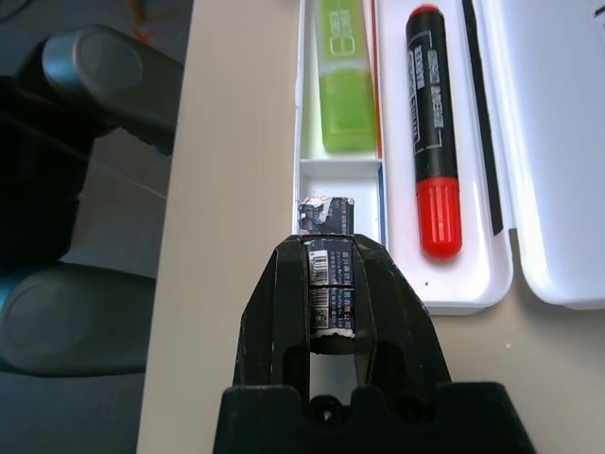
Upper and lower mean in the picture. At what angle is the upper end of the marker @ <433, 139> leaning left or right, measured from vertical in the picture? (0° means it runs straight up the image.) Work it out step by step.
Ends: upper <423, 4>; lower <440, 259>
Result: Left by 4°

